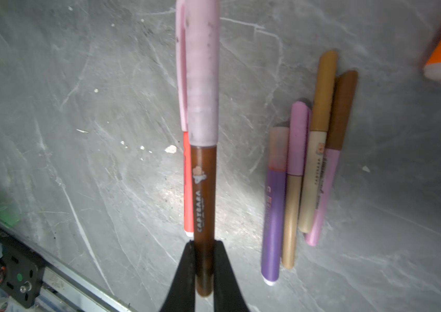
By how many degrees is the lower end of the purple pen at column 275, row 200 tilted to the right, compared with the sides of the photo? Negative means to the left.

-4

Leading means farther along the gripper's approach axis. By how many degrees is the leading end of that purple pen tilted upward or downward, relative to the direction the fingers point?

Up by 66 degrees.

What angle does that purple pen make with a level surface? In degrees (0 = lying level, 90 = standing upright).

1 degree.

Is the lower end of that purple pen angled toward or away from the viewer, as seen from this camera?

Away.

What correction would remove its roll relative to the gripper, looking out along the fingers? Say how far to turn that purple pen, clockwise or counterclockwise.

Turn it CCW by 4 degrees.

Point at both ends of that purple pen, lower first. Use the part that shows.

column 269, row 285 and column 280, row 126

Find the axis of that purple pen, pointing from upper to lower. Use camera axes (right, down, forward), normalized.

x=-0.06, y=1.00, z=0.07

